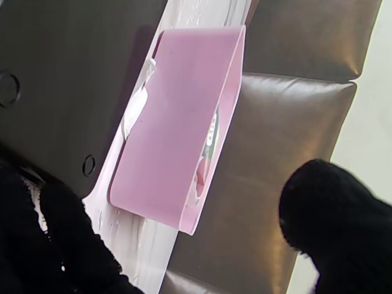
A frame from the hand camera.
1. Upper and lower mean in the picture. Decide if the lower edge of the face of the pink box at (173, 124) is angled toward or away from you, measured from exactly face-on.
Toward me.
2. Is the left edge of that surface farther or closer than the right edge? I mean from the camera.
Farther.
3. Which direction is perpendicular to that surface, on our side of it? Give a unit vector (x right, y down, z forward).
x=-0.17, y=-0.31, z=-0.94
